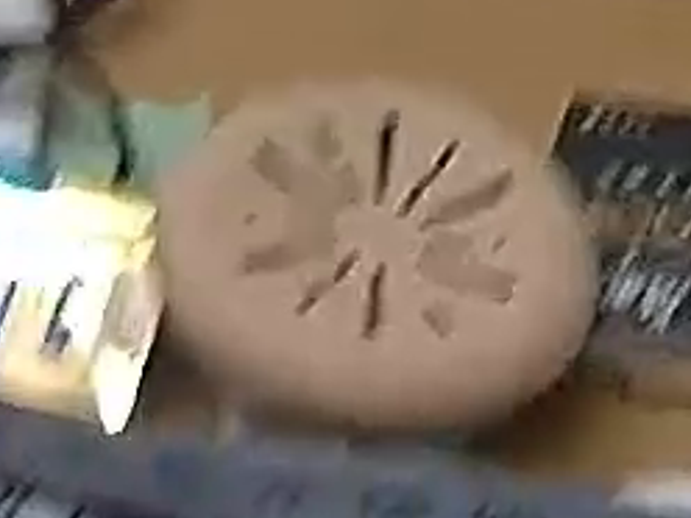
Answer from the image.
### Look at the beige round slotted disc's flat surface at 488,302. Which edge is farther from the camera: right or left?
The right edge

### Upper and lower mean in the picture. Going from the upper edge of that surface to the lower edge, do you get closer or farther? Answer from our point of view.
Closer

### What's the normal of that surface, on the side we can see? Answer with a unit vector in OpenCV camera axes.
[0.09, -0.64, -0.76]

